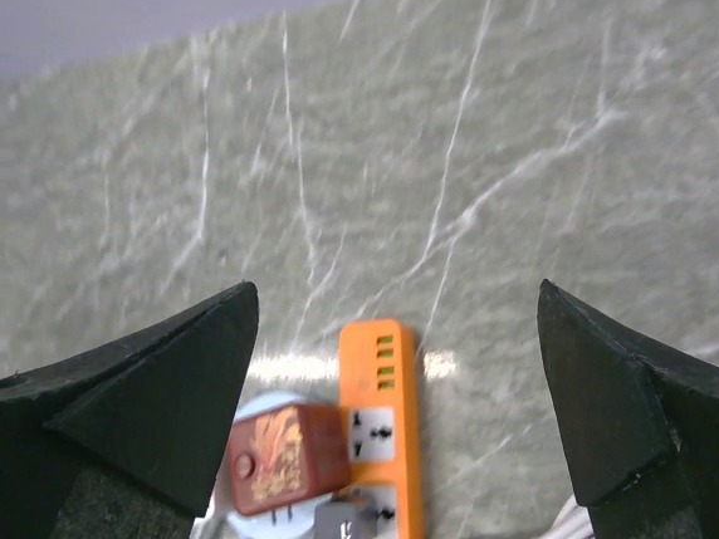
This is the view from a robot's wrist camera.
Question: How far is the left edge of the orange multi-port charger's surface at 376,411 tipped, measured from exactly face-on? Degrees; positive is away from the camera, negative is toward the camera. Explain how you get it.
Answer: Normal (right, down, forward): [-0.38, -0.27, -0.88]
Result: 21

